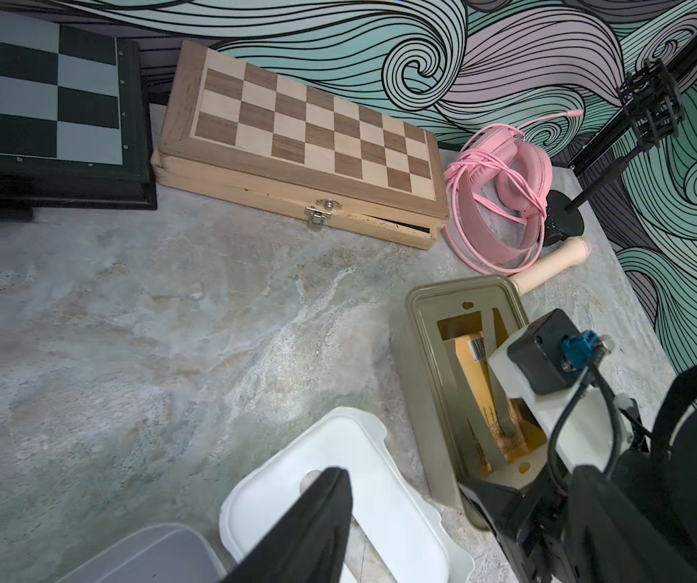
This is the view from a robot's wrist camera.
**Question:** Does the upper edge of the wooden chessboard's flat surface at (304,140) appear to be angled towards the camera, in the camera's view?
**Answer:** No

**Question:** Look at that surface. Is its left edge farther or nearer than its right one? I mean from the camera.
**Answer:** Nearer

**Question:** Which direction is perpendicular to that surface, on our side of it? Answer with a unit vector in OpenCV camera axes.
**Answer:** [0.23, -0.42, -0.88]

